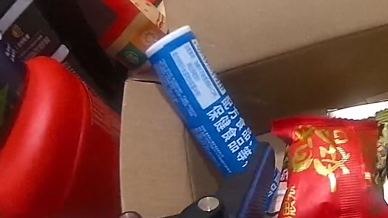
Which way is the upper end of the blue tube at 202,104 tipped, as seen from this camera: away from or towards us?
towards us
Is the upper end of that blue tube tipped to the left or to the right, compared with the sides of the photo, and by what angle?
32 deg to the left
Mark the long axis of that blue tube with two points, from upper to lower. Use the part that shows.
164,36 and 246,168
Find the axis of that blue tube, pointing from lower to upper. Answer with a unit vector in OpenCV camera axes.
(-0.53, -0.83, -0.18)
